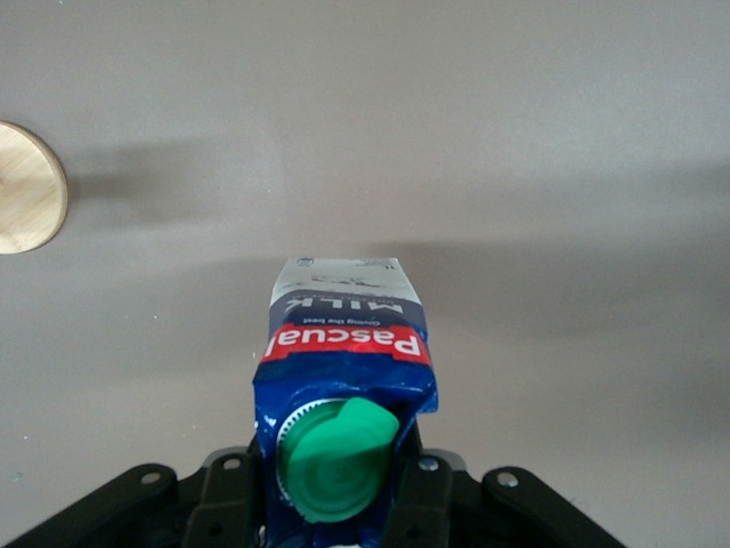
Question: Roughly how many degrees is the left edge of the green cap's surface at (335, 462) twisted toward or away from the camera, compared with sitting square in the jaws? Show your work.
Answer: Normal (right, down, forward): x=0.16, y=0.11, z=-0.98
Line between the fingertips: x=1.00, y=-0.02, z=-0.01
Result: toward by 10°

